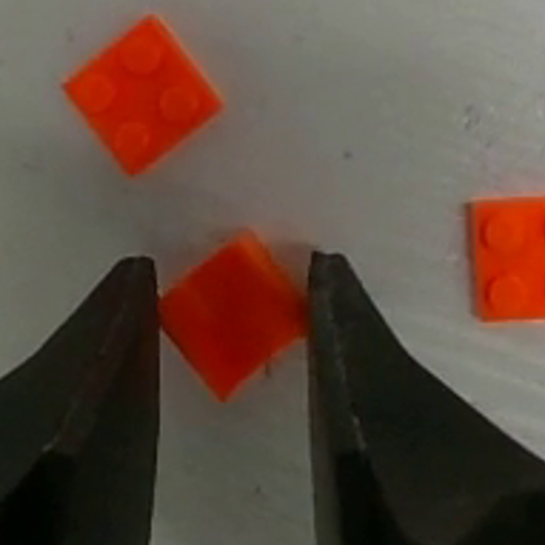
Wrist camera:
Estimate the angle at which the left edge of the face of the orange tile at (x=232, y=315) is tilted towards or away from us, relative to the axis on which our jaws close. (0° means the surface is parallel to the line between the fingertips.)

8 deg away.

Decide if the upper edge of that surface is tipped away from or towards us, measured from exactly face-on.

Towards.

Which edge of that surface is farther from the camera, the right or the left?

Left.

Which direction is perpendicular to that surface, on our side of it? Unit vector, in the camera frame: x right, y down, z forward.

x=-0.14, y=0.20, z=-0.97

